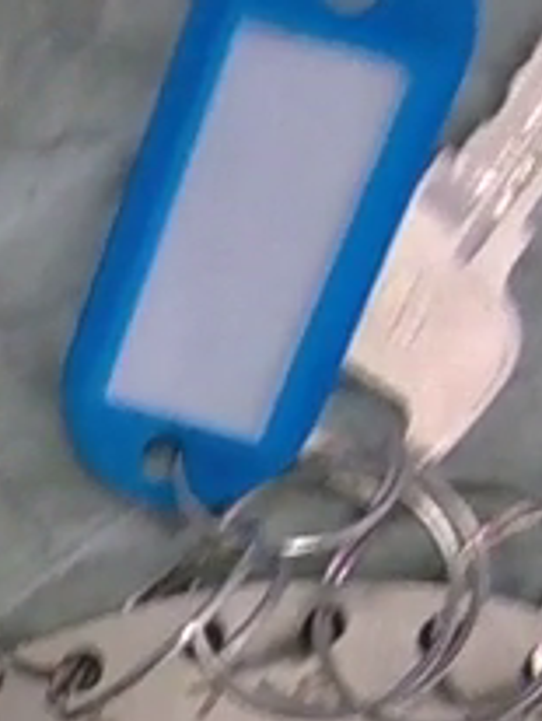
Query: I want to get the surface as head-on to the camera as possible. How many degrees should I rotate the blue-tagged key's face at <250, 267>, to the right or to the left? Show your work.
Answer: Normal (right, down, forward): (0.34, 0.12, -0.93)
Result: turn it left by 19 deg
